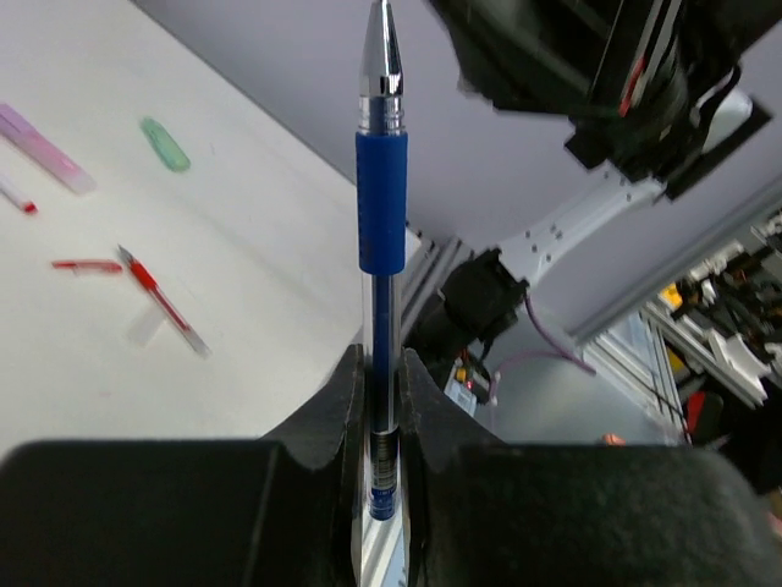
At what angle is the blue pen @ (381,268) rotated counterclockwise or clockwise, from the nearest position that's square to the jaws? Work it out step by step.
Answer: Ends: upper (379,0); lower (384,520)
Axis, lower to upper (right, down, forward): (0.00, -0.88, -0.48)
Fingers: (0.01, -0.76, 0.66)
Result: 1 degree counterclockwise
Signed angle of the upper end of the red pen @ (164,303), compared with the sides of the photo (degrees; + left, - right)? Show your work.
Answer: Ends: upper (119,246); lower (206,355)
Result: 39
